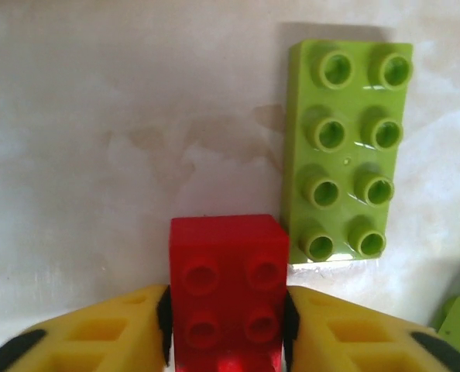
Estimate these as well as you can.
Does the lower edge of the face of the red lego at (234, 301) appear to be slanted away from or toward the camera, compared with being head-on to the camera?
Away
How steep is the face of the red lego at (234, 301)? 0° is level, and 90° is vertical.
3°
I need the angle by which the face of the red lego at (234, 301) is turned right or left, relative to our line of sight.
8° right
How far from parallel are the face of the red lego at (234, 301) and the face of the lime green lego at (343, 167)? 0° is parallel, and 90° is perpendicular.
1°
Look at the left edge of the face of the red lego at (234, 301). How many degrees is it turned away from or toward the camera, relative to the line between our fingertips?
6° toward
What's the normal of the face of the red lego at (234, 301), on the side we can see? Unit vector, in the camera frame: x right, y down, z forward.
x=0.11, y=0.25, z=-0.96
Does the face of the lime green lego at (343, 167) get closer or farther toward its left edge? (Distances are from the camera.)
Closer
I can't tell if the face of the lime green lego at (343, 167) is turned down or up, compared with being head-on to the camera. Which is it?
Down
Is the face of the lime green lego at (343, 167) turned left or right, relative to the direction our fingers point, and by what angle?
5° right
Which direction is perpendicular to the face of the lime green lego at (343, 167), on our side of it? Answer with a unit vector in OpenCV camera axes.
x=0.10, y=0.25, z=-0.96
